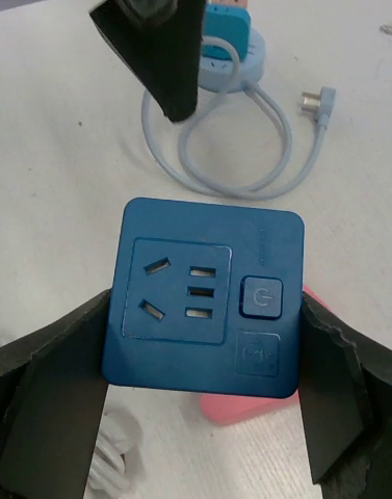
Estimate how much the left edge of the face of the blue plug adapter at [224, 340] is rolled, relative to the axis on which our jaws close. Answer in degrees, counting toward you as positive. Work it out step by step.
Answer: Normal (right, down, forward): [-0.02, -0.28, -0.96]
Line between the fingertips: [1.00, 0.01, -0.07]
Result: 2
